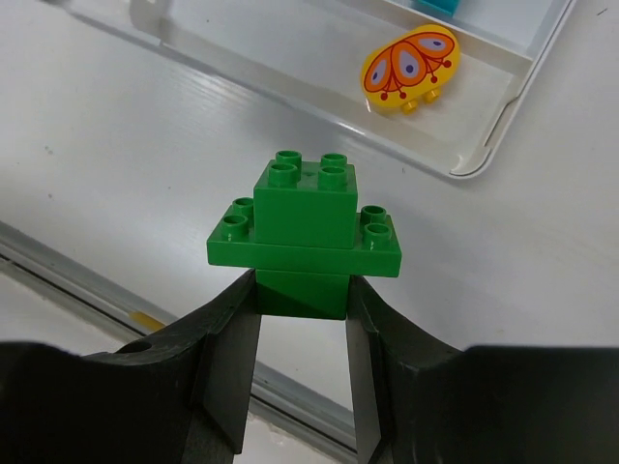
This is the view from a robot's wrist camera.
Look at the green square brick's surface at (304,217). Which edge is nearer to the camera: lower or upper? upper
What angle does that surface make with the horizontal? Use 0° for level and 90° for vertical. 15 degrees
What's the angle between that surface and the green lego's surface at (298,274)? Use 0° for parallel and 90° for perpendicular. 1 degree
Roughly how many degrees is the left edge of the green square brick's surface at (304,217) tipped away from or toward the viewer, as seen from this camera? away by 6 degrees
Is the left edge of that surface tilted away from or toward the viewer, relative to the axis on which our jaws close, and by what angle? away by 3 degrees
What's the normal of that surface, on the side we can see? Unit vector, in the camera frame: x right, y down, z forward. [-0.08, 0.39, -0.92]
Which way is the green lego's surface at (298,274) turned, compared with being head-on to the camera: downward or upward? down
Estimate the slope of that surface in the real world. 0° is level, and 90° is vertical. 17 degrees
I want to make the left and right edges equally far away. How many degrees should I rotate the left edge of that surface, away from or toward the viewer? turn it toward the viewer by 6 degrees
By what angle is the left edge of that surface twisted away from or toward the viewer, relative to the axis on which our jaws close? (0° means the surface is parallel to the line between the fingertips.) away by 2 degrees
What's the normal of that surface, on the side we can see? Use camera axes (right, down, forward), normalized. [-0.07, 0.42, -0.91]
